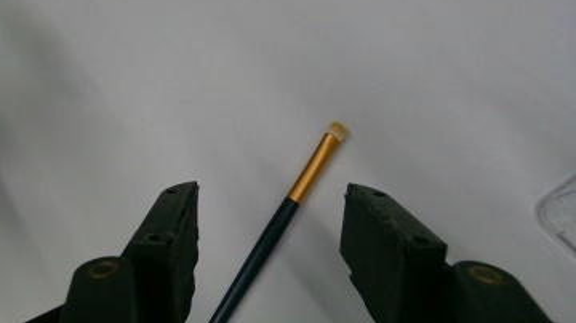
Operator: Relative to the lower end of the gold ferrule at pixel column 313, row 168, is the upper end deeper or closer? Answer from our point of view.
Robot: deeper
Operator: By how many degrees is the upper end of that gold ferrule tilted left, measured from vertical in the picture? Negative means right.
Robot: -32
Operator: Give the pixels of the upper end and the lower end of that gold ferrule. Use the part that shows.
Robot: column 334, row 135 and column 293, row 200
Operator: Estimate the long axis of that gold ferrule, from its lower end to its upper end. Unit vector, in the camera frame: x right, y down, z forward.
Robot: x=0.52, y=-0.82, z=0.24
